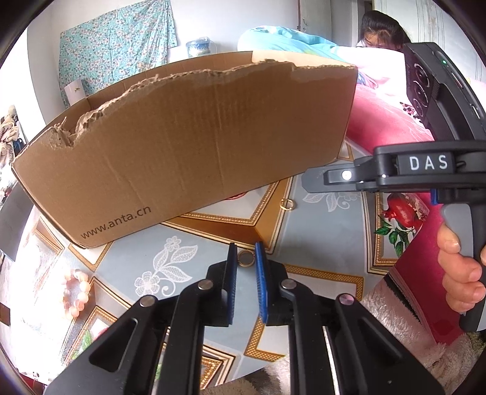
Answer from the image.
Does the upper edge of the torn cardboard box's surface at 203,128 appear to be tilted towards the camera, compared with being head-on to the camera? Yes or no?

Yes

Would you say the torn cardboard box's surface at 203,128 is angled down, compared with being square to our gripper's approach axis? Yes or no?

Yes

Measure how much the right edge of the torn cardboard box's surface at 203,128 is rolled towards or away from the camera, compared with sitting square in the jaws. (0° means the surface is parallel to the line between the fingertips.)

Away from the camera by 24°

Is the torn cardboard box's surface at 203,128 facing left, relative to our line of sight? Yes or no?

No

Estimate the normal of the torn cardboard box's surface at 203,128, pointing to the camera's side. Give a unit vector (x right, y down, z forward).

[0.40, 0.67, -0.62]

